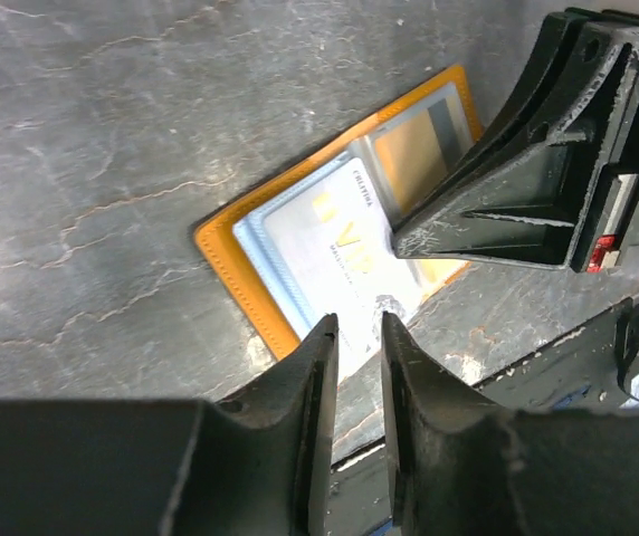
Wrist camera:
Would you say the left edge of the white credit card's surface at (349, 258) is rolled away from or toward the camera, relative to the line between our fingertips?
Toward the camera.
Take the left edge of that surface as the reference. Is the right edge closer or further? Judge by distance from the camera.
Further.
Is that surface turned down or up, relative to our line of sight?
Down.
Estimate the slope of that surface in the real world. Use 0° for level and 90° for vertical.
1 degree.
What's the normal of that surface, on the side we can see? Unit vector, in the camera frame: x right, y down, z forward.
x=0.47, y=0.21, z=-0.86
